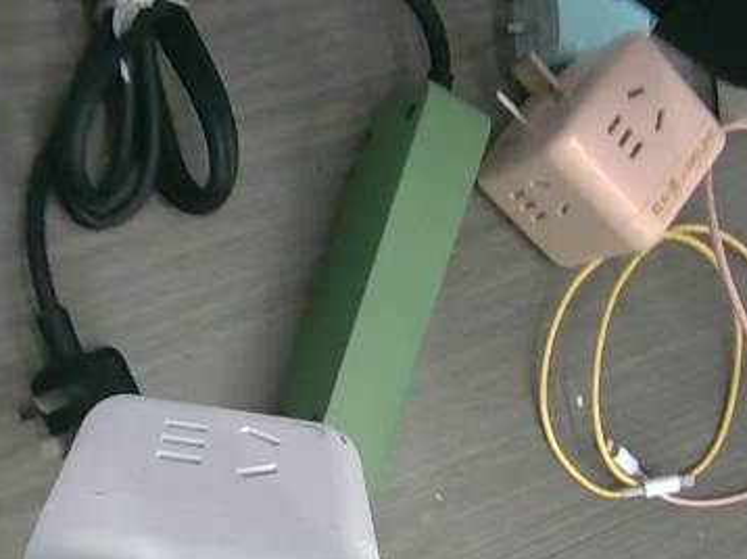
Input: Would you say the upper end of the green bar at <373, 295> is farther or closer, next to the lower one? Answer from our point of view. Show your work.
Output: Ends: upper <436, 83>; lower <318, 483>
Axis, lower to upper (right, down, forward): (0.26, -0.93, 0.25)
Result: farther
